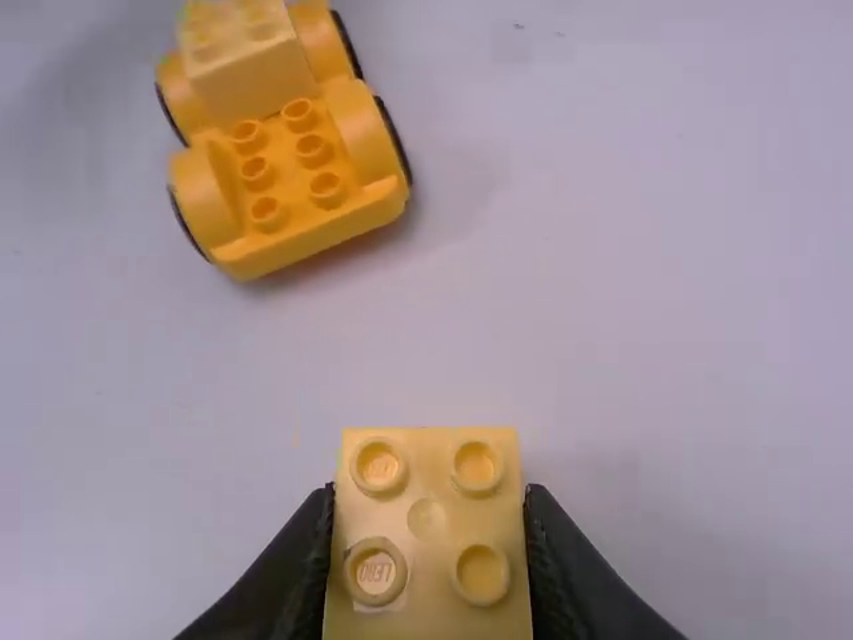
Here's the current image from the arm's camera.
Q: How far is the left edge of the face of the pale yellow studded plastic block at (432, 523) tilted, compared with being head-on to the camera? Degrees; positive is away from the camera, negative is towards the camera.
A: 3
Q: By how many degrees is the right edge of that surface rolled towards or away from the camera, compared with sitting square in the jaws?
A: 2° towards the camera
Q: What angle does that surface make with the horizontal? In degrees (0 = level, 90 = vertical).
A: 7°
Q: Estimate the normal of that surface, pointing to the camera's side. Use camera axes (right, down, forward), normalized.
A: (-0.06, -0.49, -0.87)
